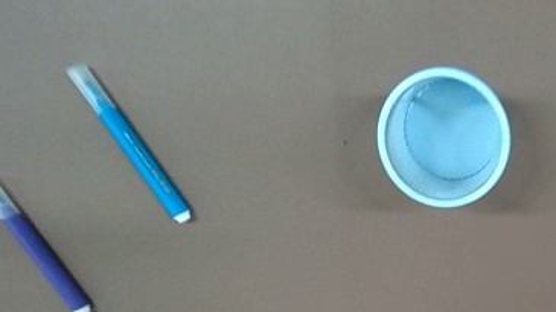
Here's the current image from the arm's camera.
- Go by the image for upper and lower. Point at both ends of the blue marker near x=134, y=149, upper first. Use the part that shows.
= x=73, y=65 and x=186, y=221
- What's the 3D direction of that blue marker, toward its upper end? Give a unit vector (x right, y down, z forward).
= [-0.51, -0.86, 0.08]
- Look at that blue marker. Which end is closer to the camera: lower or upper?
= the lower end
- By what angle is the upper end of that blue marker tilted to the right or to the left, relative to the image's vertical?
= 36 deg to the left
